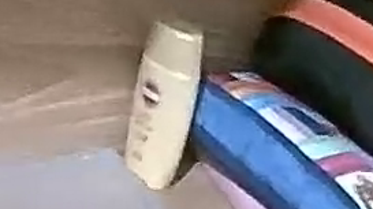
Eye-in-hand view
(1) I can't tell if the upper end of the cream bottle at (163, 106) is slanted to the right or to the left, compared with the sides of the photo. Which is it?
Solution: right
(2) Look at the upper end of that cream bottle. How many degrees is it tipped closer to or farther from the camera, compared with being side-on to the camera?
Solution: 22° closer
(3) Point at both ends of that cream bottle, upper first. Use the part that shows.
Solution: (178, 23) and (147, 189)
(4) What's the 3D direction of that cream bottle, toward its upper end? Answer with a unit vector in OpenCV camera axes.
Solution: x=0.19, y=-0.91, z=-0.37
